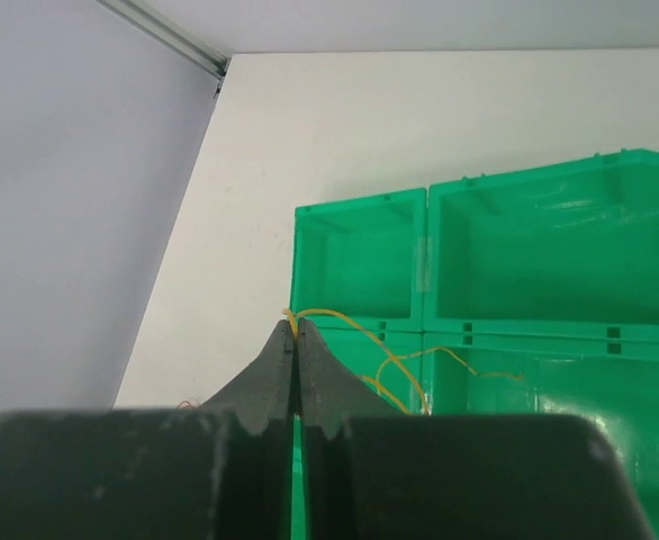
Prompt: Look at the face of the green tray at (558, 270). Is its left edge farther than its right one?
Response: Yes.

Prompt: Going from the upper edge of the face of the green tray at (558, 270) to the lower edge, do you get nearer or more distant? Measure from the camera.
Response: Nearer.

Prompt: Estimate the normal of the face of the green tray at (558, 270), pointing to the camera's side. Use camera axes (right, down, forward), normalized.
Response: x=-0.57, y=-0.14, z=-0.81

